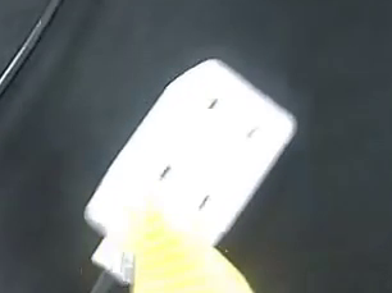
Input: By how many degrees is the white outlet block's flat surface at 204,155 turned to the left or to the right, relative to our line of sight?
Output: 16° to the right
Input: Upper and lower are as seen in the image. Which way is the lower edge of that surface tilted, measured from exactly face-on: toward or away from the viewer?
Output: toward the viewer
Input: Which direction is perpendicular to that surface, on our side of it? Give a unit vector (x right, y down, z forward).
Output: [0.26, -0.16, -0.95]
